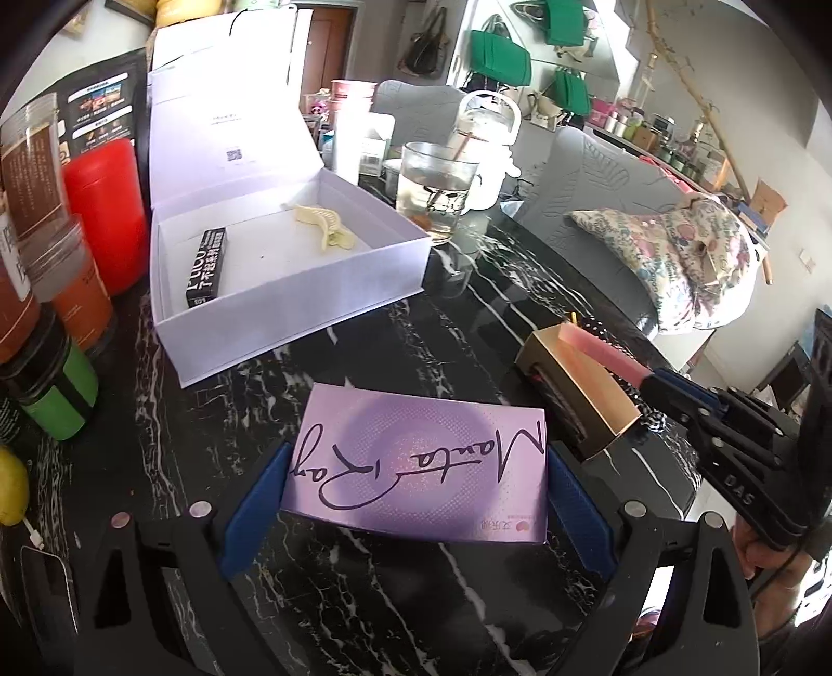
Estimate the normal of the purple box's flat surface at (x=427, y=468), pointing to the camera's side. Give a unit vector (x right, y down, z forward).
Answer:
x=-0.01, y=-0.59, z=-0.80
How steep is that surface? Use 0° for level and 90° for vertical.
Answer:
14°
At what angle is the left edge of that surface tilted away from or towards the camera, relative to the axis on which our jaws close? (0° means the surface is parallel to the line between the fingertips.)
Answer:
2° away
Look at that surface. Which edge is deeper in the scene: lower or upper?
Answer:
Upper
